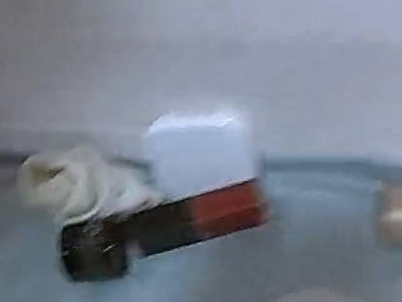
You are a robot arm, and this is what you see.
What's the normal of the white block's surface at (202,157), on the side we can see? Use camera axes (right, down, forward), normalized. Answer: x=-0.22, y=0.51, z=-0.83
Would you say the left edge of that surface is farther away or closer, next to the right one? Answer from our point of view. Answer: Farther away.
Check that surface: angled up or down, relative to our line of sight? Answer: Down.
